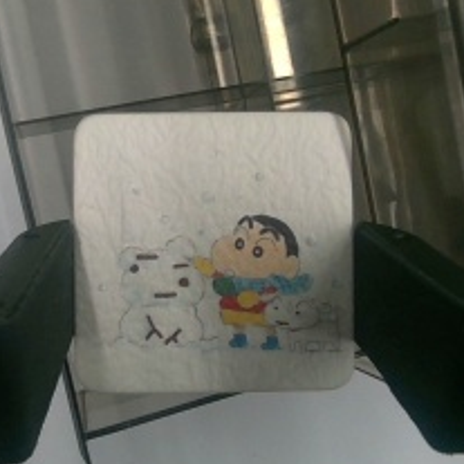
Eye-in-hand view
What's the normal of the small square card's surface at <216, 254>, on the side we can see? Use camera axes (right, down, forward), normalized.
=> [0.08, 0.02, -1.00]
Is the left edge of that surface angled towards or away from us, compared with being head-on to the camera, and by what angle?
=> 3 deg towards.
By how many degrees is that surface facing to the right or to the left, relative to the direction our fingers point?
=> 4 deg left.
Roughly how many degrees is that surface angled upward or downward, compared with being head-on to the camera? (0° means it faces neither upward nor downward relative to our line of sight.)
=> 4 deg down.
